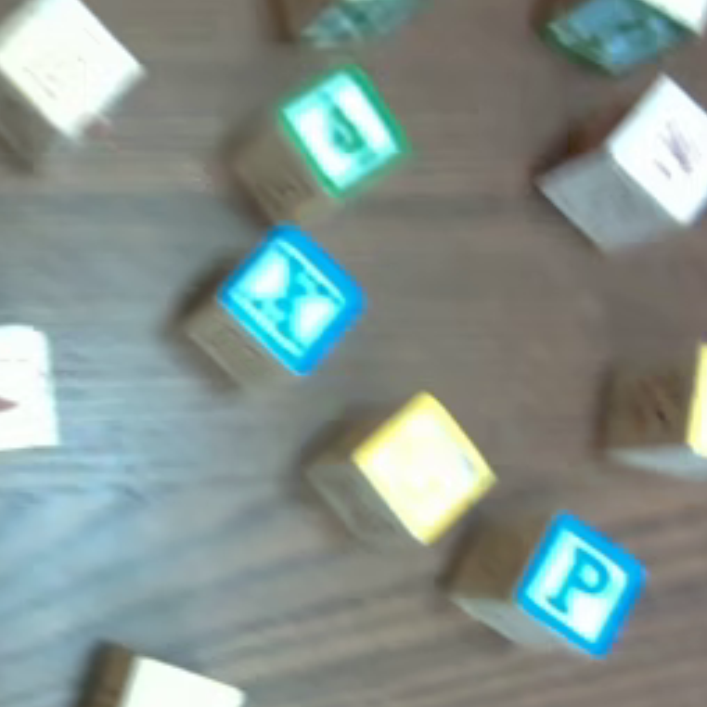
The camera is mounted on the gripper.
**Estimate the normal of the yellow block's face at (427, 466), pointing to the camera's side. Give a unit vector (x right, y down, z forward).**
(0.50, -0.15, -0.85)

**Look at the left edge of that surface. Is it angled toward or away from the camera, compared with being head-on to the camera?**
Toward.

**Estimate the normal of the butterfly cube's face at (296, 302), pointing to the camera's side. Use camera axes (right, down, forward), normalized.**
(0.48, -0.16, -0.87)

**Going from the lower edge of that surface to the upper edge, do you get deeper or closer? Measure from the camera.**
Deeper.

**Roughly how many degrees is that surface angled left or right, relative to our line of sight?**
26° right.

